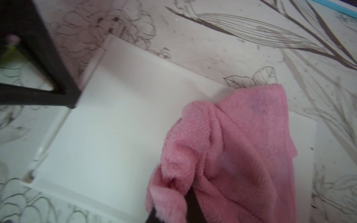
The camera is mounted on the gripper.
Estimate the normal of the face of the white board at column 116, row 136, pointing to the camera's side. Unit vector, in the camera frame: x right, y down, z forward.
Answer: [0.08, -0.24, -0.97]
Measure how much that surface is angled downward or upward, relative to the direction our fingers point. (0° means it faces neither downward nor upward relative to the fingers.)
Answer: 41 degrees up
